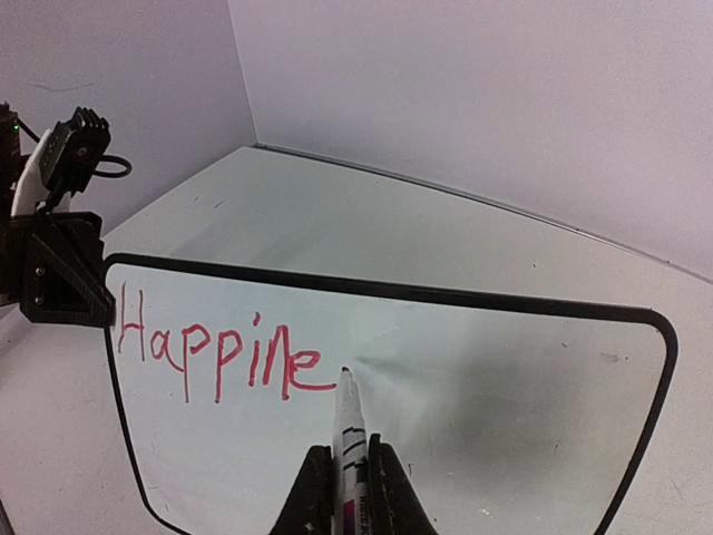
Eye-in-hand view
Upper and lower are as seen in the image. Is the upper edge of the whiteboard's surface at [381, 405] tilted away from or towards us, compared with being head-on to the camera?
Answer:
towards
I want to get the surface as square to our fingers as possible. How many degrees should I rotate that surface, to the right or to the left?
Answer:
turn it right by 19 degrees
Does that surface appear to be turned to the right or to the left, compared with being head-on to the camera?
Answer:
left
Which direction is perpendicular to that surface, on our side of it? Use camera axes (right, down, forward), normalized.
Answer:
x=-0.28, y=0.13, z=-0.95
